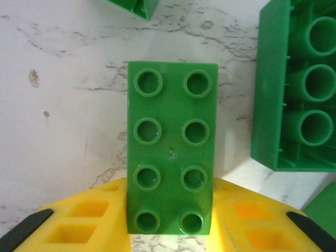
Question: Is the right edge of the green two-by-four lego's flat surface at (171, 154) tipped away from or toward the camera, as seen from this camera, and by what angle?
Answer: away by 1°

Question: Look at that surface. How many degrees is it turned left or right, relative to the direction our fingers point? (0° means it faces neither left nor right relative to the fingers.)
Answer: right by 1°

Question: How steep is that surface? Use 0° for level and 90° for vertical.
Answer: 3°

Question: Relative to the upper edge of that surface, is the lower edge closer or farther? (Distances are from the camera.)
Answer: farther

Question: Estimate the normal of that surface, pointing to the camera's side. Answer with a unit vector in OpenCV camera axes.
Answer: (0.01, 0.13, -0.99)

